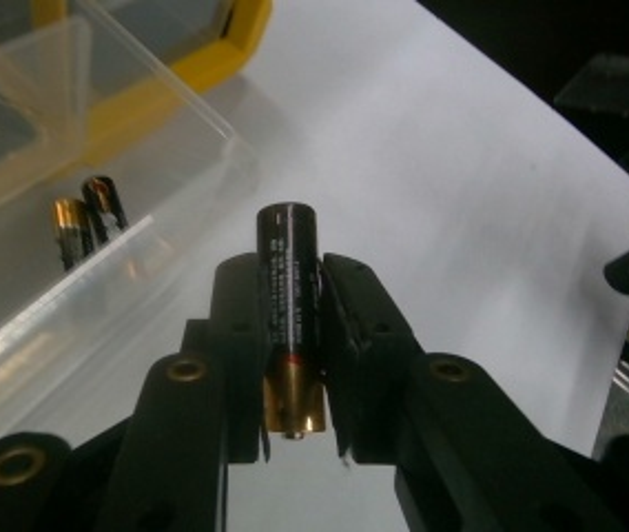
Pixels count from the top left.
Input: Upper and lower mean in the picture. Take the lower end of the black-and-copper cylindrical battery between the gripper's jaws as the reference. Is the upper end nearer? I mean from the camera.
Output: No
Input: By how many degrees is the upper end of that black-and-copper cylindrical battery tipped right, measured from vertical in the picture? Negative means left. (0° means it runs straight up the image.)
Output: -4
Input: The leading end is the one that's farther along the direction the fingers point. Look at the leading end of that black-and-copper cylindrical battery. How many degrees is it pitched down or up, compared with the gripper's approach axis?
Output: 50 degrees up
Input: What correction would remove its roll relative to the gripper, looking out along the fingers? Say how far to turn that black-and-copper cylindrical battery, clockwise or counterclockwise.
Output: Turn it 2 degrees clockwise
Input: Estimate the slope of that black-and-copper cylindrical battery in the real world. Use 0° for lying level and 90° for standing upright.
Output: 4 degrees
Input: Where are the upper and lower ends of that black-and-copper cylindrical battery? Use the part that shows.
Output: (x=284, y=204) and (x=299, y=437)
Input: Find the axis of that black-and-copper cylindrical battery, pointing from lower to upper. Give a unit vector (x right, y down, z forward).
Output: (-0.08, -0.93, 0.37)
